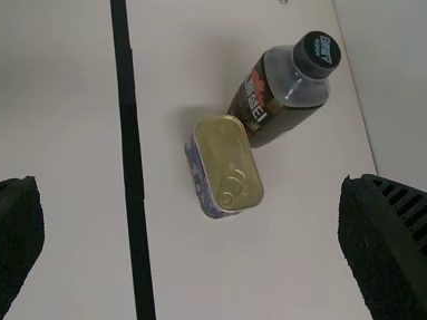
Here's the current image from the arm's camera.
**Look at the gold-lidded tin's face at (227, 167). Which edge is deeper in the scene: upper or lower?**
The upper edge.

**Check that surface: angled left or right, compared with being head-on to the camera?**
Right.

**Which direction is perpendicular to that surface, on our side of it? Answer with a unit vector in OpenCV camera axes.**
[0.24, -0.31, -0.92]

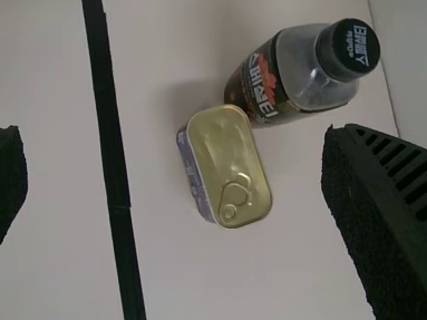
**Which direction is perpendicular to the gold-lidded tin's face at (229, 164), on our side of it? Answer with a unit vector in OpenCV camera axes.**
[0.27, -0.05, -0.96]

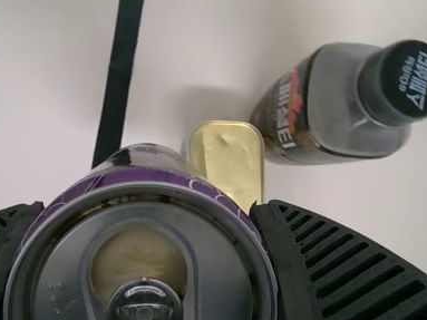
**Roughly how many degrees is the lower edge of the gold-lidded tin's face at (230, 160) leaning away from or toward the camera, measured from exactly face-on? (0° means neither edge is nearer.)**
Toward the camera by 4°.

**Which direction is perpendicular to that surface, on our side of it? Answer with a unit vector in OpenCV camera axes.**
[0.17, -0.06, -0.98]

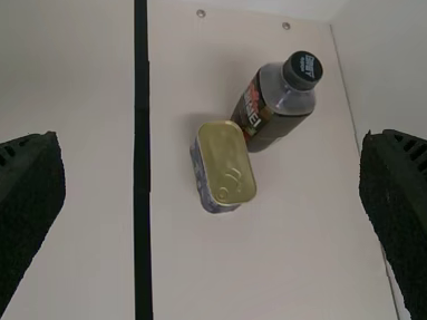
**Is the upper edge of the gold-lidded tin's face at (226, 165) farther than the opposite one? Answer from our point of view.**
Yes.

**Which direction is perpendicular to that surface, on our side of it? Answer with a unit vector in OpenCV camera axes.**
[0.22, -0.34, -0.92]

